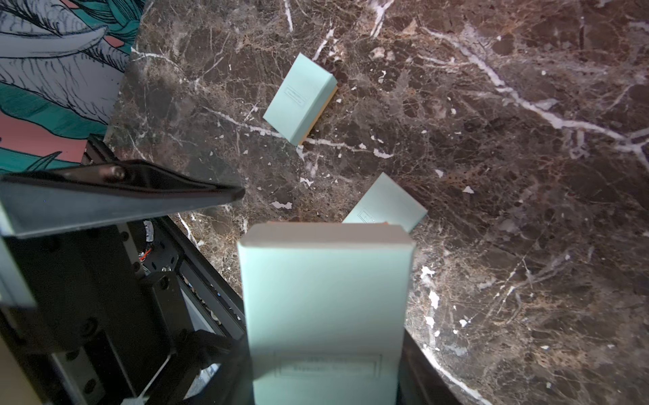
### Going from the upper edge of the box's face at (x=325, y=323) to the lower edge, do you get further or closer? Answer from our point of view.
further

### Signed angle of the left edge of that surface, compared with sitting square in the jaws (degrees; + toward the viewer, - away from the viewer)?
-1

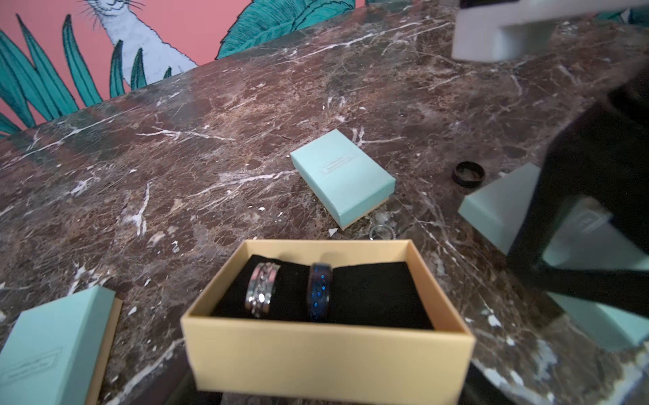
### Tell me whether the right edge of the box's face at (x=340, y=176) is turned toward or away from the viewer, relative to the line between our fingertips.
toward

